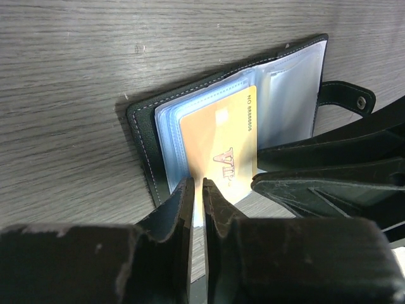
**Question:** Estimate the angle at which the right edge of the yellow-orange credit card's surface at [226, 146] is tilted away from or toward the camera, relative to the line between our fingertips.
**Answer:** 34° away

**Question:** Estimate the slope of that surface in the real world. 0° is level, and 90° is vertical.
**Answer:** 1°

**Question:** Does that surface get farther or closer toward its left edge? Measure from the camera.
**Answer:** closer

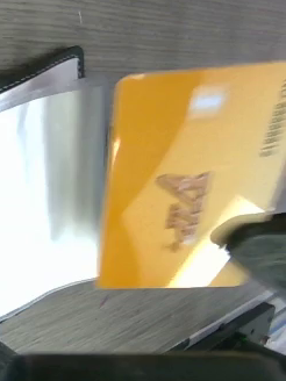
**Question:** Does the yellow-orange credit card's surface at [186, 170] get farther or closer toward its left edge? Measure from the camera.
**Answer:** closer

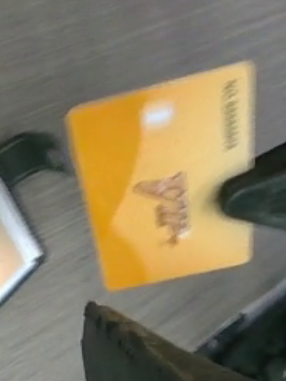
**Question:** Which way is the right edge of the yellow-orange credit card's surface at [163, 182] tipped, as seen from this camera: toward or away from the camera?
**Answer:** away

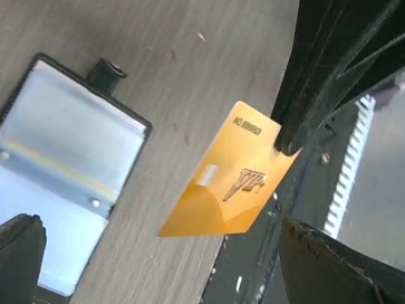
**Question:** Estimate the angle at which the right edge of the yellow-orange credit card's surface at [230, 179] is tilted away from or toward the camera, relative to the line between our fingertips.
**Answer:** 43° away

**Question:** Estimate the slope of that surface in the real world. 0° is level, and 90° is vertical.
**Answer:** 42°

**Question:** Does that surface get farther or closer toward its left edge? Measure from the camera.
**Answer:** closer

